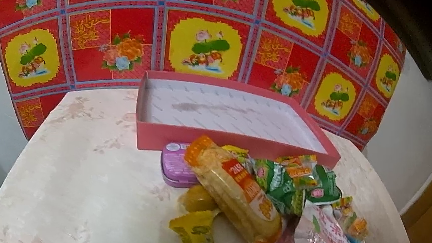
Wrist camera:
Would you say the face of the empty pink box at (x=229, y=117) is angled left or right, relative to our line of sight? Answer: right
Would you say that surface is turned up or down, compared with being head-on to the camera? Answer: up
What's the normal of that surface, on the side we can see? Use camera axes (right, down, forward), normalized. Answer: [0.26, -0.83, -0.49]
